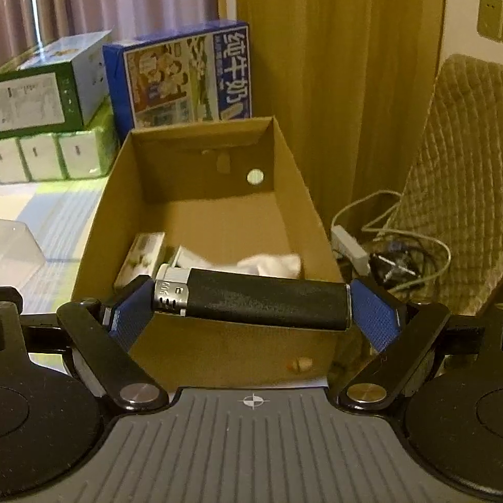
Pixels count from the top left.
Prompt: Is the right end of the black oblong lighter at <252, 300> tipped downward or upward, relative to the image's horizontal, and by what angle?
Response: 6 deg down.

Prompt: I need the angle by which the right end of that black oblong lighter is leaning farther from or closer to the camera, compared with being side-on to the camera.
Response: 1 deg farther.

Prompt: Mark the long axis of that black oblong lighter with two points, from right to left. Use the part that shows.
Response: <351, 308> and <154, 287>

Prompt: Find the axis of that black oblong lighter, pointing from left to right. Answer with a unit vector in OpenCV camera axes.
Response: x=0.99, y=0.11, z=0.00

